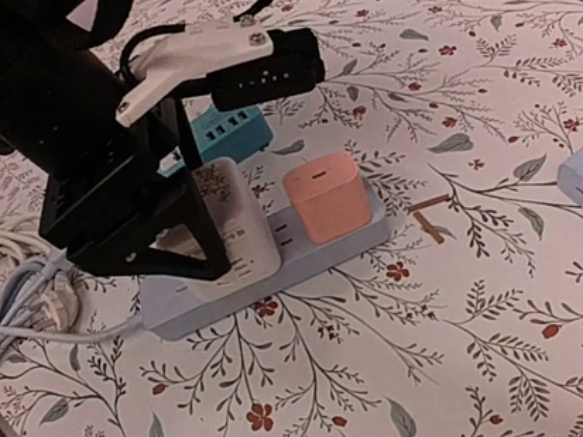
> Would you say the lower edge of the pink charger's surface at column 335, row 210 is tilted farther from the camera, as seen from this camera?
yes
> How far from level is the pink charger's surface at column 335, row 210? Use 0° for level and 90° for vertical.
84°
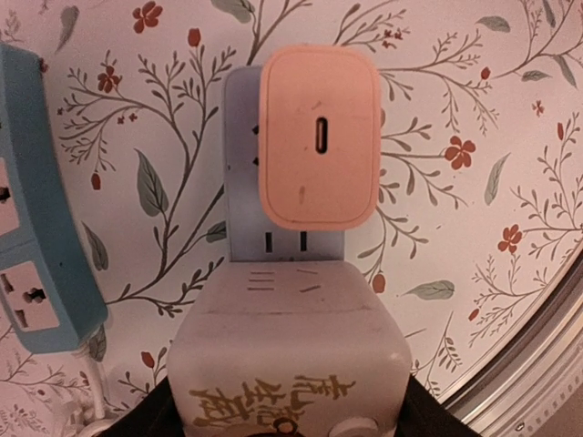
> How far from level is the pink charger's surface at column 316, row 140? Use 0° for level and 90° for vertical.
1°
